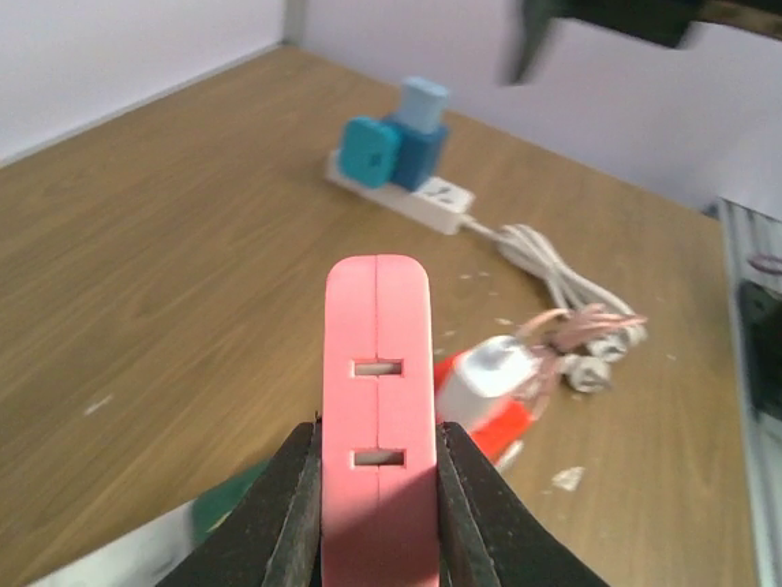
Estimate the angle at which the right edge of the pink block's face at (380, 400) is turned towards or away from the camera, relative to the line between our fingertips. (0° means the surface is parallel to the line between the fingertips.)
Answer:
1 degree towards
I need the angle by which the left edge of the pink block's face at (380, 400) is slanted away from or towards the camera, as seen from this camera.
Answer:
1 degree away
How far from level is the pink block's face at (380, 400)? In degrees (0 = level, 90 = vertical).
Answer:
32 degrees
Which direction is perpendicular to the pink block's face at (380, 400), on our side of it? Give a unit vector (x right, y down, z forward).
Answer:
x=0.00, y=-0.26, z=-0.96
